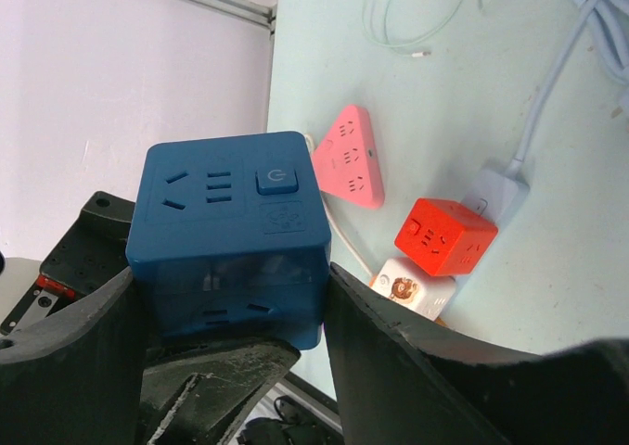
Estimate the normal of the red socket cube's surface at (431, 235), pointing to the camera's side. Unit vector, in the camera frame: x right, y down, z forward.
x=-0.75, y=-0.07, z=-0.66
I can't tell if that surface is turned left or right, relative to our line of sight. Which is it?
Left
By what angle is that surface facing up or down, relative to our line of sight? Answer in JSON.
{"direction": "up", "degrees": 3}
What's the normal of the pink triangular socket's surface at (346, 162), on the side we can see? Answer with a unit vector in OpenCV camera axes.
x=-0.63, y=-0.09, z=-0.77
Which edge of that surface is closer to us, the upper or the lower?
Lower
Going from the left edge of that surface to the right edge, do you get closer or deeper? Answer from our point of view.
Closer
